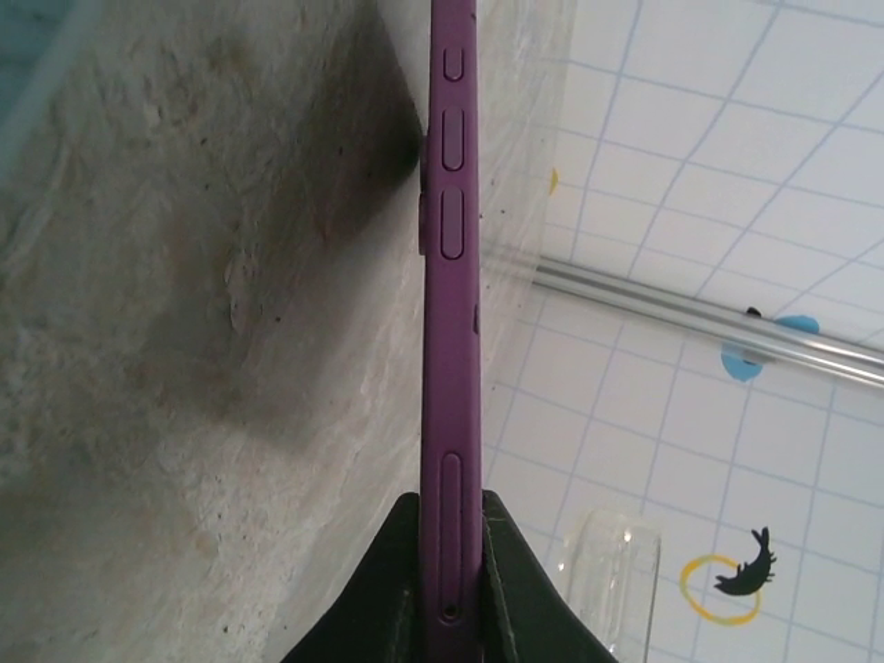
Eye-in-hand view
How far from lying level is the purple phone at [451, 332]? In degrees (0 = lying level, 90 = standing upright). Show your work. Ends: upper [452, 0]; lower [451, 662]
Axis, lower to upper (right, down, forward): (0.01, -0.96, 0.29)
Up: (0.93, 0.30, -0.22)
Result: 20°
